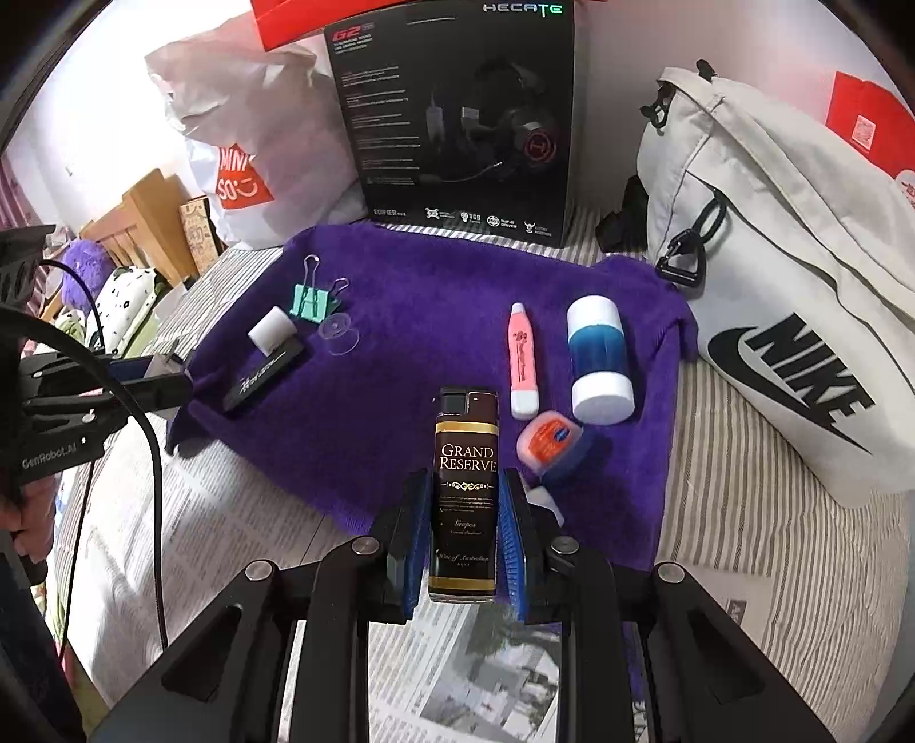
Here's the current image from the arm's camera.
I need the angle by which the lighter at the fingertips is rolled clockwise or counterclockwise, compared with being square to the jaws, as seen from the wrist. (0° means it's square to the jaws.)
clockwise by 3 degrees
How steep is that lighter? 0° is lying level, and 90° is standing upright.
9 degrees
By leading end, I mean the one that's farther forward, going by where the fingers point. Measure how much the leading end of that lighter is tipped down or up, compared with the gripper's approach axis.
up by 52 degrees
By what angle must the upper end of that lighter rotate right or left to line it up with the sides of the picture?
turn it left by 2 degrees
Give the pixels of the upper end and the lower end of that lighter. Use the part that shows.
468,387 and 460,601
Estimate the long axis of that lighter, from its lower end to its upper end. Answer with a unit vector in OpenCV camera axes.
(0.04, -0.90, 0.43)
